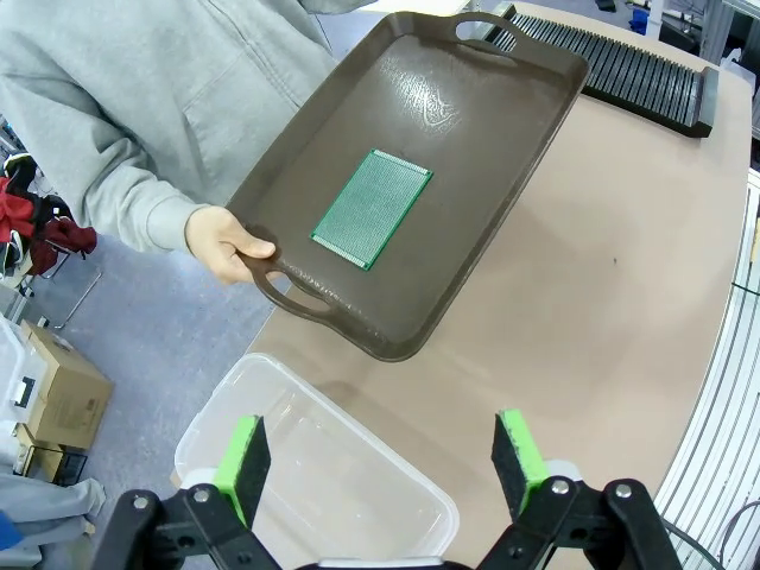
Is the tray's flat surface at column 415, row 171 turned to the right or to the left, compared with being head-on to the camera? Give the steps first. Normal (right, down, forward): x=-0.31, y=-0.28, z=-0.91
Result: left
